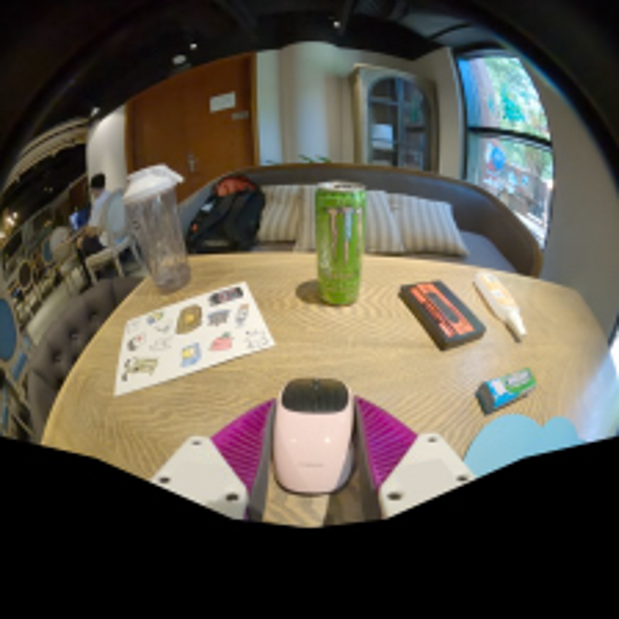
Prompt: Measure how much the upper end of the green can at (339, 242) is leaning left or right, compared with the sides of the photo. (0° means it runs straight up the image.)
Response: 1° left.

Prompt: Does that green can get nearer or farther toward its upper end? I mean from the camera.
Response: Nearer.

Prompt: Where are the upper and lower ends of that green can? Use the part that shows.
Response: (338, 183) and (339, 302)

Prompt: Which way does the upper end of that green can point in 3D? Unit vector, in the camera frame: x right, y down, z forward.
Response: (-0.07, -0.81, -0.59)

